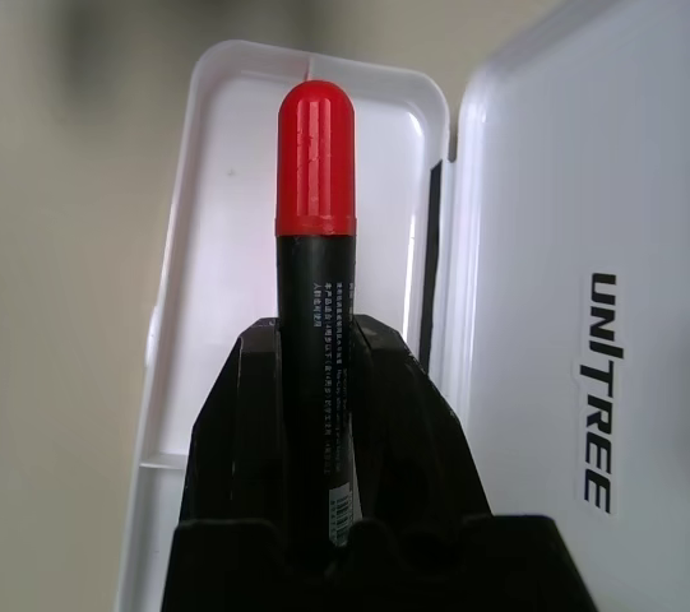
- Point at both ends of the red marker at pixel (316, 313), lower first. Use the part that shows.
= (319, 548) and (311, 81)
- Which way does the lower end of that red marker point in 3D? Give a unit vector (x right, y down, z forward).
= [0.01, 1.00, 0.05]
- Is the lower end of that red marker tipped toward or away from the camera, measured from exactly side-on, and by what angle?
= away from the camera by 4°
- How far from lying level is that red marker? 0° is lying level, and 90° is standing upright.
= 9°
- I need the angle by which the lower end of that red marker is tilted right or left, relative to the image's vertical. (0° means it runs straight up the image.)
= right by 1°
